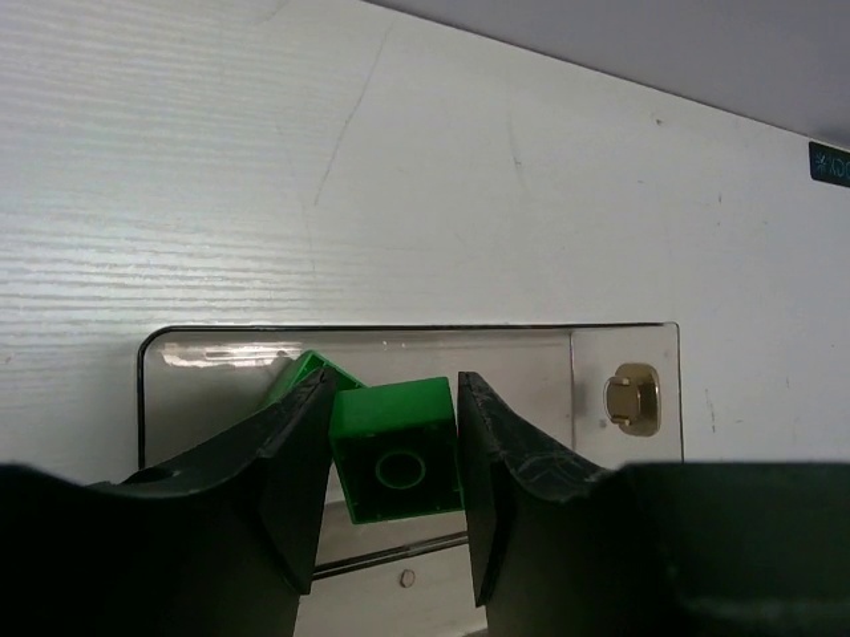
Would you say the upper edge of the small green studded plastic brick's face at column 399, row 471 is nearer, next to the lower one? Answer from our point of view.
yes
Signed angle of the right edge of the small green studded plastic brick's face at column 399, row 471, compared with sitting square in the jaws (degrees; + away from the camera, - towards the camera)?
4
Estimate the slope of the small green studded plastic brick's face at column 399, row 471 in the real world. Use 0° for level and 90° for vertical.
36 degrees
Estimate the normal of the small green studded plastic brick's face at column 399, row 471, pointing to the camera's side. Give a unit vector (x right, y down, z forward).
x=0.07, y=0.40, z=-0.92
